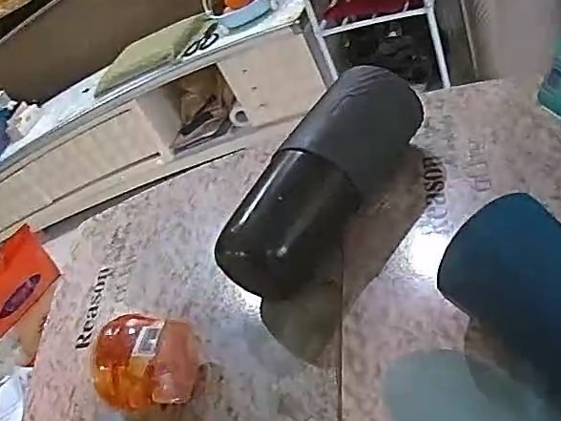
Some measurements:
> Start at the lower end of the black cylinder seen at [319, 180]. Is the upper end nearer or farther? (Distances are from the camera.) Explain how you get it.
Ends: upper [401, 78]; lower [245, 289]
Axis, lower to upper (right, down, forward): [0.53, -0.78, 0.33]
Result: Farther.
